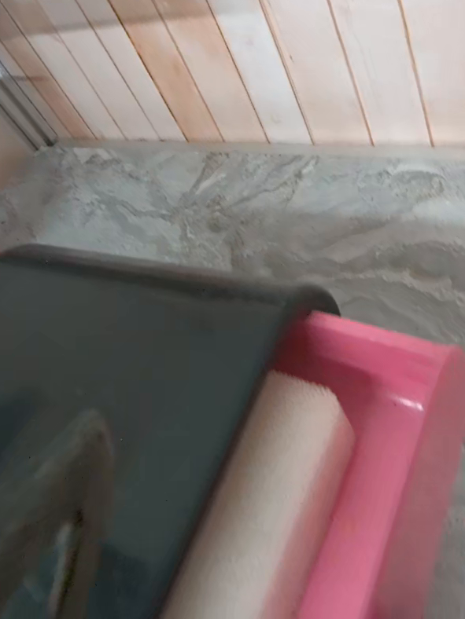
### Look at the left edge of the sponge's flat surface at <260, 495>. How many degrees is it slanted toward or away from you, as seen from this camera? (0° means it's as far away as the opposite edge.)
away by 4 deg

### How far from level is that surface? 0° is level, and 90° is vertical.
23 deg

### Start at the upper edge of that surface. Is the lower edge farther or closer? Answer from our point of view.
closer

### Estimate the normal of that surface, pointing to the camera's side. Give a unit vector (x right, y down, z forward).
[-0.10, -0.48, -0.87]

